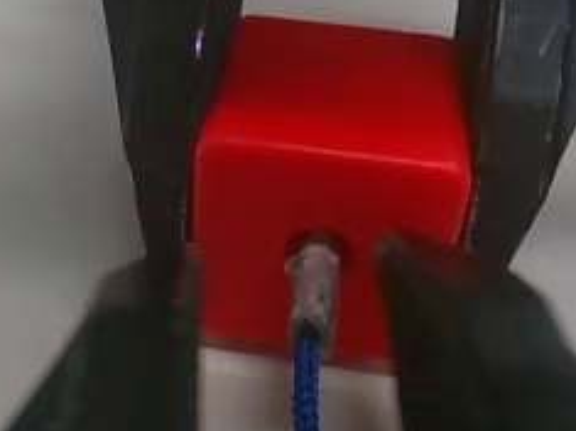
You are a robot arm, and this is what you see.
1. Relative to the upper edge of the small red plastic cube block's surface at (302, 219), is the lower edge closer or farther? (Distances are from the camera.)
farther
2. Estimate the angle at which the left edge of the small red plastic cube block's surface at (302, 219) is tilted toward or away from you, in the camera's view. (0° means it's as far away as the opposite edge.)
5° away
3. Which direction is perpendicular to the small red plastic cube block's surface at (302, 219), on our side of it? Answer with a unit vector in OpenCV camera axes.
(-0.09, 0.53, -0.85)
